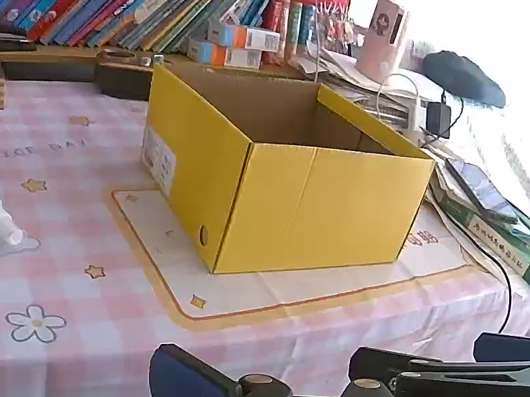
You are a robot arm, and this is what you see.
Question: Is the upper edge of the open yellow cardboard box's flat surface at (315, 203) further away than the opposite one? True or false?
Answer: false

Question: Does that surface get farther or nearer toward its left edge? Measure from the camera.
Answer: nearer

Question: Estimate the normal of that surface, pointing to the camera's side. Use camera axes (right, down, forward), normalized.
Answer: [0.48, 0.51, -0.72]

